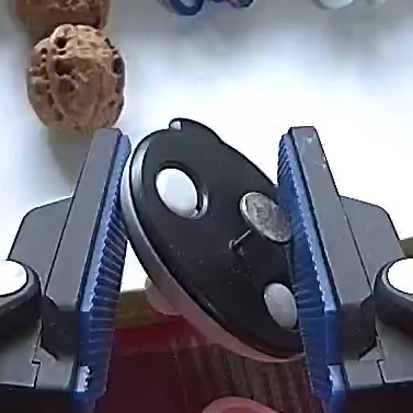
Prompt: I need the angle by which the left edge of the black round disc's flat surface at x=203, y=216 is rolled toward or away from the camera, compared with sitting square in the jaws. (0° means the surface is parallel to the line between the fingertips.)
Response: 28 deg toward the camera

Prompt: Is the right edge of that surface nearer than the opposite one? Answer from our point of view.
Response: no

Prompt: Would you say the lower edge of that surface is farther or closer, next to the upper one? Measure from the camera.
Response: closer

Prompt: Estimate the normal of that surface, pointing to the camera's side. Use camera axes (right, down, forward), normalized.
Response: (0.49, -0.54, -0.69)

